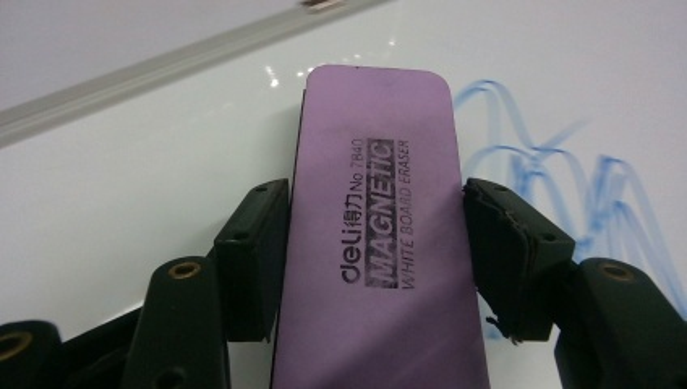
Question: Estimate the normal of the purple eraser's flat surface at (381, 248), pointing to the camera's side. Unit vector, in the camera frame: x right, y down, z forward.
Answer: x=0.06, y=-0.42, z=-0.90

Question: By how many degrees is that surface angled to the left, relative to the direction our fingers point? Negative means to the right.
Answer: -5

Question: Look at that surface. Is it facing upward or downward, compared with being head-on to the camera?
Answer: Upward.

